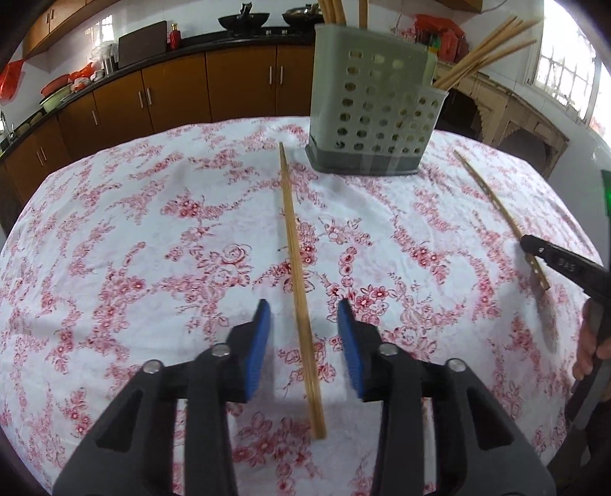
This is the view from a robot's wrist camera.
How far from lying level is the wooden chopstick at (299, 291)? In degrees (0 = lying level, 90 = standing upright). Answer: 0°
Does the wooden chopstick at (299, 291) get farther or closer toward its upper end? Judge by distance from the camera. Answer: farther
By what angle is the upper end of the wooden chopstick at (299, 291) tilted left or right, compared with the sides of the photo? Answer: left by 7°
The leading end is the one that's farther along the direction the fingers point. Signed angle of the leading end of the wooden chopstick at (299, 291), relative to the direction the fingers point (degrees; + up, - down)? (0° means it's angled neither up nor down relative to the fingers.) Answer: 37
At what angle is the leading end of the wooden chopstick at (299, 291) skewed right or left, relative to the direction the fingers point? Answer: left by 9°
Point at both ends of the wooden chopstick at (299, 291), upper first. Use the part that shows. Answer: (281, 142) and (320, 439)
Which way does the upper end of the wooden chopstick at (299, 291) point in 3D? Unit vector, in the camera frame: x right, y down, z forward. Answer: (-0.13, -0.78, 0.61)
